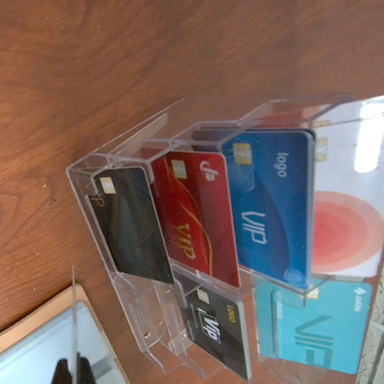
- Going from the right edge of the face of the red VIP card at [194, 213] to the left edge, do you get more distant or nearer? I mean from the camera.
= More distant
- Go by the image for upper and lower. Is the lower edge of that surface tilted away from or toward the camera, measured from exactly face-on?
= Away
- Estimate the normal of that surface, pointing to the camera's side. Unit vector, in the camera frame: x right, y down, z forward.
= (-0.54, 0.50, -0.67)
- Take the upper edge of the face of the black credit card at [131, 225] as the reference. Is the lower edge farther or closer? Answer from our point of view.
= Farther
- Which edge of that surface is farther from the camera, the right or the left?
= Left
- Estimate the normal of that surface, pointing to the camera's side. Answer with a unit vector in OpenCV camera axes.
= (-0.26, 0.52, -0.81)
